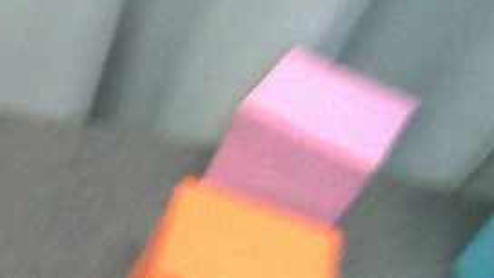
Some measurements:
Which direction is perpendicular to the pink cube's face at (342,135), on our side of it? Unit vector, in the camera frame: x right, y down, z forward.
[0.35, -0.73, -0.58]
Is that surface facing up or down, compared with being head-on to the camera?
Up.
